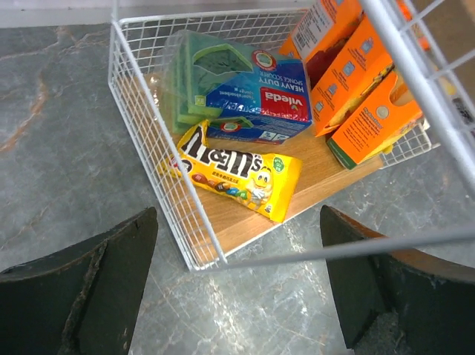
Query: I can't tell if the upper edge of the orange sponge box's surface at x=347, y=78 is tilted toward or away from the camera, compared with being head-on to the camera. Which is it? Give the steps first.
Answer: Normal (right, down, forward): [-0.78, 0.37, -0.51]
Result: toward
